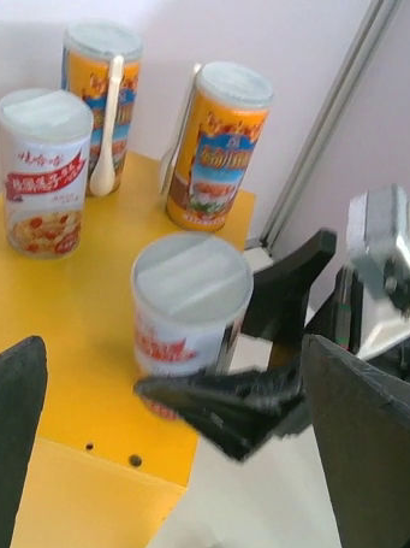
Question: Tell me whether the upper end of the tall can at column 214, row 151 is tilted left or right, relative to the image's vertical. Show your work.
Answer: Ends: upper column 241, row 65; lower column 190, row 230
Result: right

